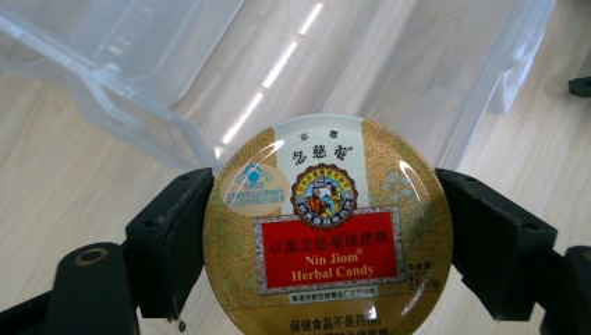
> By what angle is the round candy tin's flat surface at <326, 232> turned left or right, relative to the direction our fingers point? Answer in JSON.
{"direction": "left", "degrees": 1}
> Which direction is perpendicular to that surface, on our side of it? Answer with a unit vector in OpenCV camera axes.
[-0.01, -0.05, -1.00]
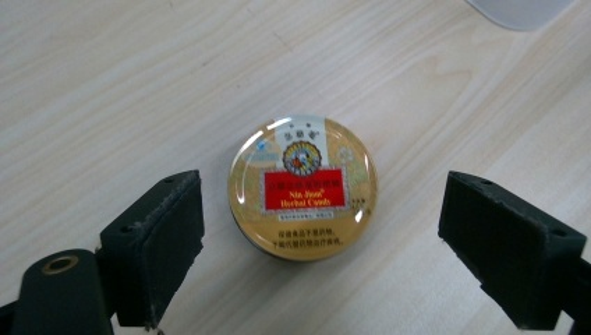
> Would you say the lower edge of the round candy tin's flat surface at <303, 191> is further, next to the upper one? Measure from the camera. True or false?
false
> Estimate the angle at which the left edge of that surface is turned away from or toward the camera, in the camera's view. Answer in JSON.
{"direction": "toward", "degrees": 3}
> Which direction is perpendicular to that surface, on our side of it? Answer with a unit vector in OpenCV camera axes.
[0.03, -0.30, -0.95]
